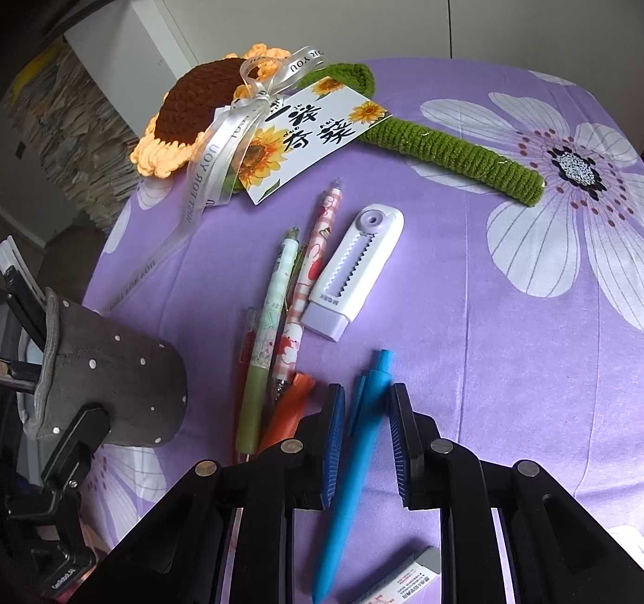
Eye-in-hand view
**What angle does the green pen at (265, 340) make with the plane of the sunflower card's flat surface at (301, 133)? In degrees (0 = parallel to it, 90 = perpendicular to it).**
12 degrees

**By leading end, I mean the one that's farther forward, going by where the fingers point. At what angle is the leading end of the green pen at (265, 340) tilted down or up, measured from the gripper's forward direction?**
55 degrees up

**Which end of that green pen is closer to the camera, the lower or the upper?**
lower

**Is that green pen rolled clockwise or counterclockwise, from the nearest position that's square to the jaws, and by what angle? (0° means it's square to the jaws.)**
9 degrees clockwise

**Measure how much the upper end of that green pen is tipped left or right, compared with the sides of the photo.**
13 degrees right

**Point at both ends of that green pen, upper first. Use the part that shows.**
(296, 228) and (244, 453)

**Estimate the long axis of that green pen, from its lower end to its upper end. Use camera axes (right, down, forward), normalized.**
[0.19, -0.91, 0.36]

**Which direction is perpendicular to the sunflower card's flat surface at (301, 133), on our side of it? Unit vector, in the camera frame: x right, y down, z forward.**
[-0.31, -0.21, -0.93]

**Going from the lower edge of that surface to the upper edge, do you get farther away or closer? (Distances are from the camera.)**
farther away

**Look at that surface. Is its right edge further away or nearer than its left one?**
nearer

